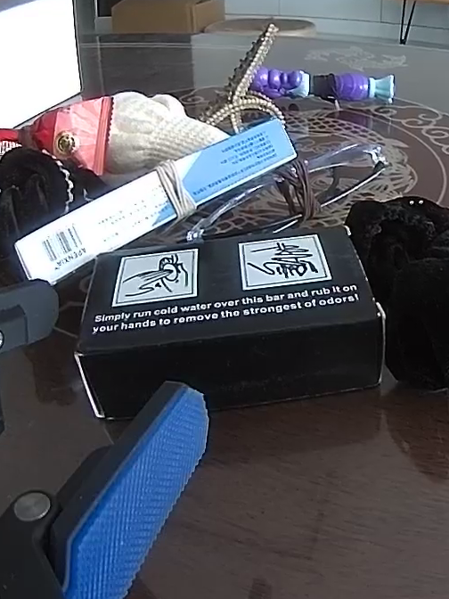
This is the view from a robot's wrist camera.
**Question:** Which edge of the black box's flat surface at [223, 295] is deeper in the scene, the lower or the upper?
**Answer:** The upper edge.

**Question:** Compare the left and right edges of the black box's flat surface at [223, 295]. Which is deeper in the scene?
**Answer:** The left edge.

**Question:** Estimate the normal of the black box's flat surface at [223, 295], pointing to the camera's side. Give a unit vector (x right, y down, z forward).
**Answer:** x=-0.13, y=-0.75, z=-0.65

